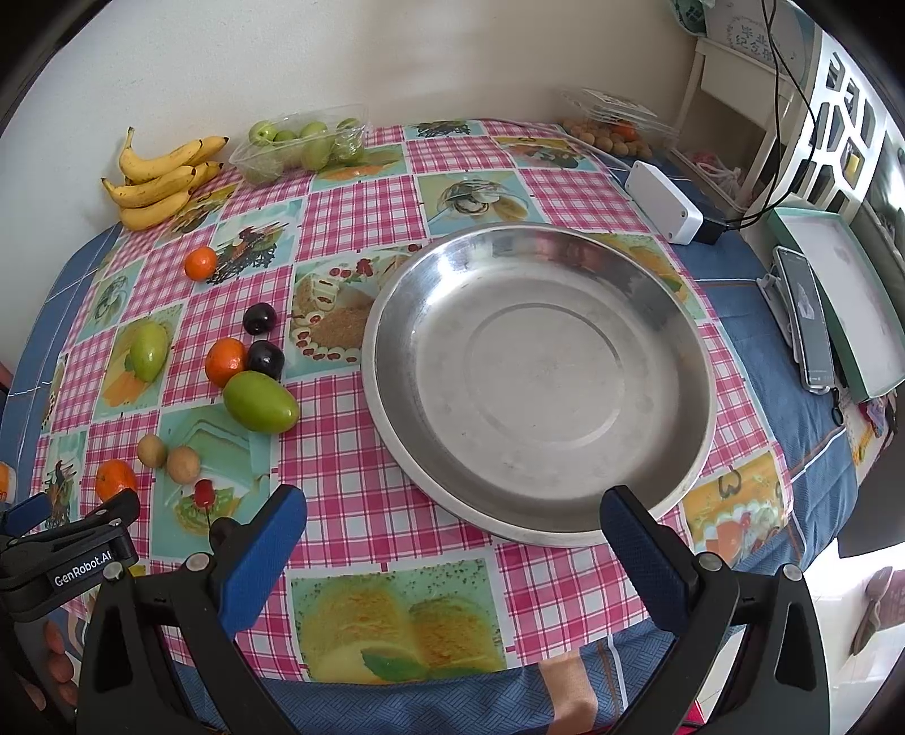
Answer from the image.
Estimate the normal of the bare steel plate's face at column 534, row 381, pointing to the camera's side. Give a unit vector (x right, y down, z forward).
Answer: [0.00, -0.49, -0.87]
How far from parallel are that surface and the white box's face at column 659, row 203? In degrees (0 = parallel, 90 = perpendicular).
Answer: 82°.
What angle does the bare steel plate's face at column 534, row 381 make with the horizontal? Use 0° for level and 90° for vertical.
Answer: 0°.
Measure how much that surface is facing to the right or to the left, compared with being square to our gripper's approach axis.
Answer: 0°.
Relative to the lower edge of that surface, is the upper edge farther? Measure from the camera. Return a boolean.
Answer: True
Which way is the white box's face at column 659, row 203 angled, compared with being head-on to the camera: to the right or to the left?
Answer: Left.
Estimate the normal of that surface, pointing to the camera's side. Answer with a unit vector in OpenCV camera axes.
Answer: [-0.98, 0.08, -0.20]
